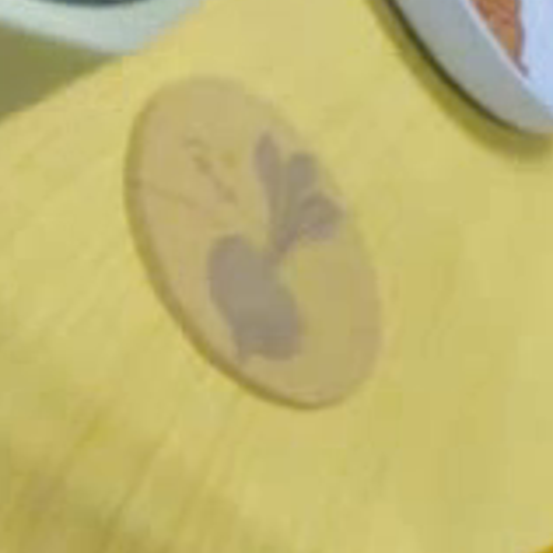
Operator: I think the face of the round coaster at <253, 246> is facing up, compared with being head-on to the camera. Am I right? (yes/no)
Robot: yes
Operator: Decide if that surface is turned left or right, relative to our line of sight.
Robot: right
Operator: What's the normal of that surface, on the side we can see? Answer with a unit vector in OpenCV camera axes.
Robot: x=0.77, y=-0.33, z=-0.55
